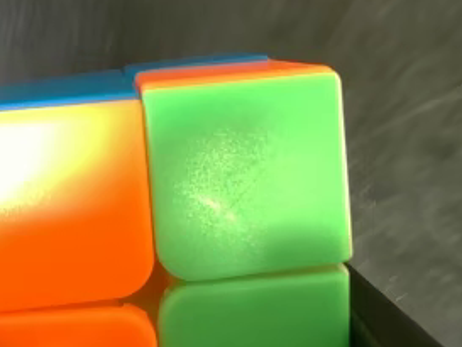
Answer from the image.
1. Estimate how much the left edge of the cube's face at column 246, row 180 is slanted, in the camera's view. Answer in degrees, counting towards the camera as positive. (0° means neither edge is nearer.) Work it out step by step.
Normal (right, down, forward): [0.24, 0.16, -0.96]
Result: 15
